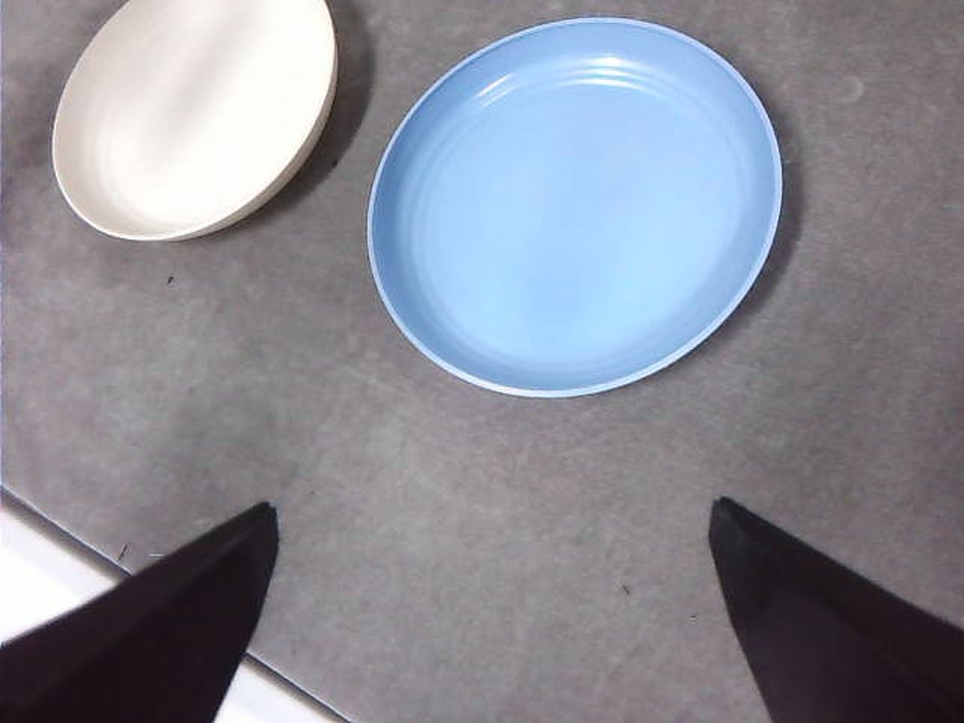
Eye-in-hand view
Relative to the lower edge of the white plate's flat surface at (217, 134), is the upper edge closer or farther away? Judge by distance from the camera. Farther away.
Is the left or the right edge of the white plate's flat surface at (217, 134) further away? Left.
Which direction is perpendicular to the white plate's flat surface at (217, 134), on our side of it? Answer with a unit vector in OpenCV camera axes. (-0.29, -0.26, -0.92)
